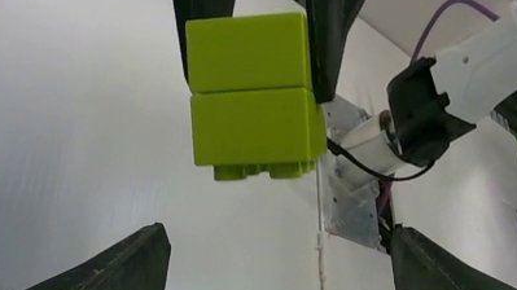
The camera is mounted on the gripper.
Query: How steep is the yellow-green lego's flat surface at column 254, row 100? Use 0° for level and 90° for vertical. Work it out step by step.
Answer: Normal (right, down, forward): x=-0.21, y=0.01, z=-0.98
Up: x=0.61, y=-0.45, z=-0.65
Result: 60 degrees
